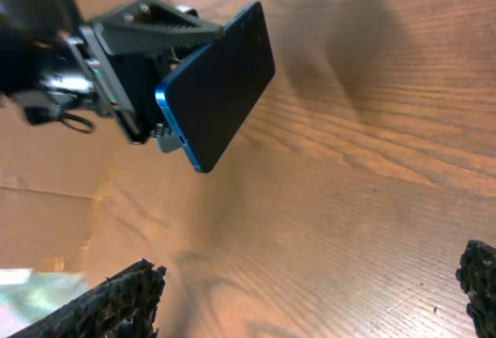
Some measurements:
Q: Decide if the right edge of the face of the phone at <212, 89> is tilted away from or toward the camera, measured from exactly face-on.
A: Away from the camera.
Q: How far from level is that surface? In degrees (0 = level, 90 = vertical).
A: 66°.
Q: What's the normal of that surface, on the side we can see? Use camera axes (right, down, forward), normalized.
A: x=0.88, y=0.10, z=-0.46
